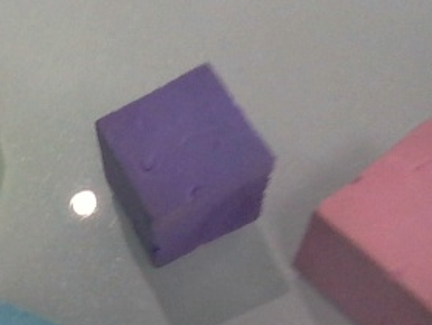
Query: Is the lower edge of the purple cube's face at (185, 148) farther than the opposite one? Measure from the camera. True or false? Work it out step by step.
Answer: Normal (right, down, forward): [0.02, -0.46, -0.89]
Result: false
